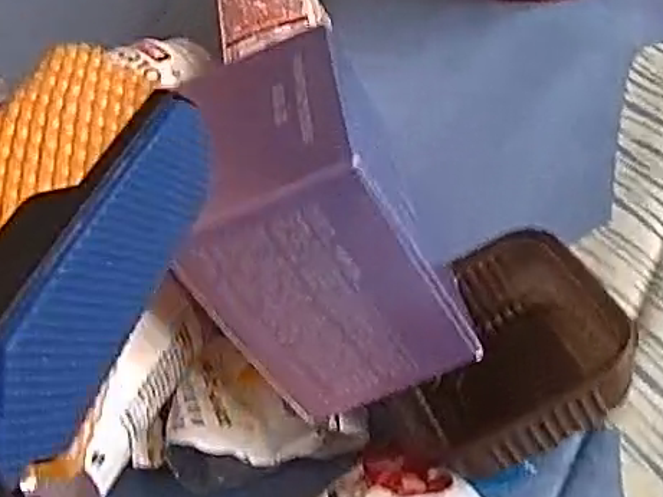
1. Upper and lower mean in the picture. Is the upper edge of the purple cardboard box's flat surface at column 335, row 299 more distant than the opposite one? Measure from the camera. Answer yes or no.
No
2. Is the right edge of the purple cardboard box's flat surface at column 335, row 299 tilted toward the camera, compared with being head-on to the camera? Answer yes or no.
No
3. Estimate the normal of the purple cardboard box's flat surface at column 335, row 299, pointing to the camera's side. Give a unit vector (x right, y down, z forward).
(0.12, 0.62, -0.78)
